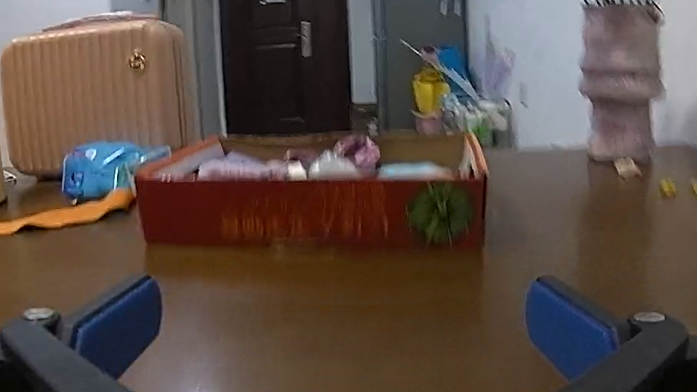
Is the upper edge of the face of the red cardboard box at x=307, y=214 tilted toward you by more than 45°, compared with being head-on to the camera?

No.

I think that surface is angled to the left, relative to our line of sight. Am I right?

Yes.

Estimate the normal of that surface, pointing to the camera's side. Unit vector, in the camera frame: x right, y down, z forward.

x=-0.14, y=0.31, z=-0.94

